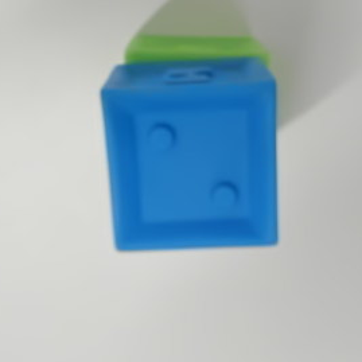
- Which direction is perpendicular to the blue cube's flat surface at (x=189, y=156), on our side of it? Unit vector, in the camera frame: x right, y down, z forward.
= x=-0.02, y=0.31, z=-0.95
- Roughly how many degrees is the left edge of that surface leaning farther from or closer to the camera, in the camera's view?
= 0 degrees
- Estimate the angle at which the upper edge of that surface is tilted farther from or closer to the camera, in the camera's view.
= 16 degrees closer to the camera
